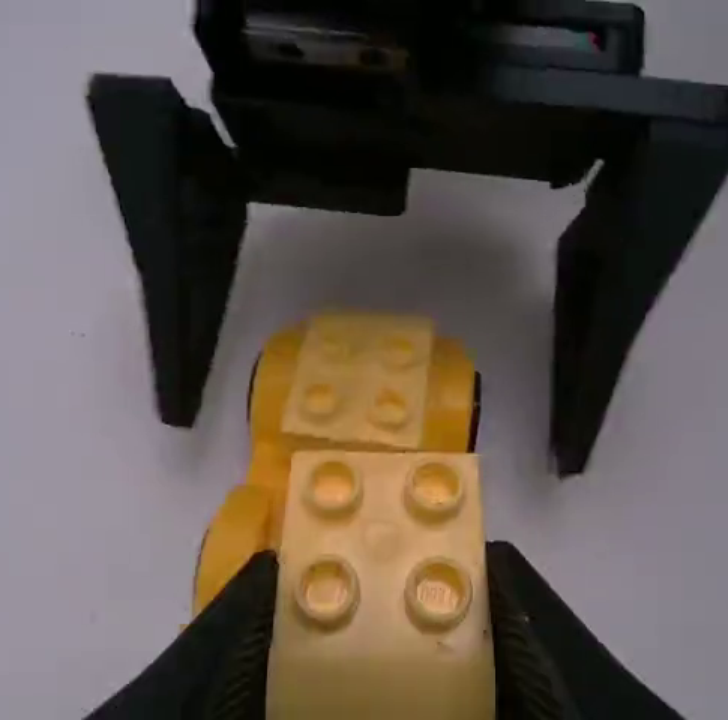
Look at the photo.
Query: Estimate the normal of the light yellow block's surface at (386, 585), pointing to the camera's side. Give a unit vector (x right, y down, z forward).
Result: [0.00, -0.56, -0.83]
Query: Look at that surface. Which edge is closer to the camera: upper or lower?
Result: Lower.
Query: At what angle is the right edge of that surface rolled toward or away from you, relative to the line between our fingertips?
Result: 2 deg away.
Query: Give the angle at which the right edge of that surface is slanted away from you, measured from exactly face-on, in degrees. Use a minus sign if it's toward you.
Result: 2
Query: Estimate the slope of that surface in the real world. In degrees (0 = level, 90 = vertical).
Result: 1 deg.
